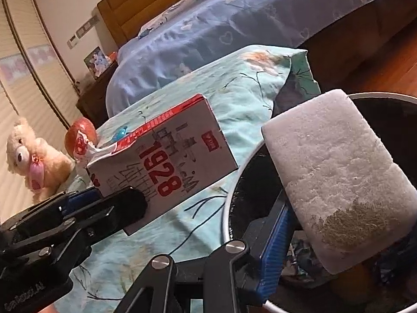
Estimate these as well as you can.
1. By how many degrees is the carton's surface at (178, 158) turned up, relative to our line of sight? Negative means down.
-13
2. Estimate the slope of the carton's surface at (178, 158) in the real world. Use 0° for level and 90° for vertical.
75 degrees
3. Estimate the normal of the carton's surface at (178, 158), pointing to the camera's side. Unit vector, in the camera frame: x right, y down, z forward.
(0.19, 0.22, -0.96)
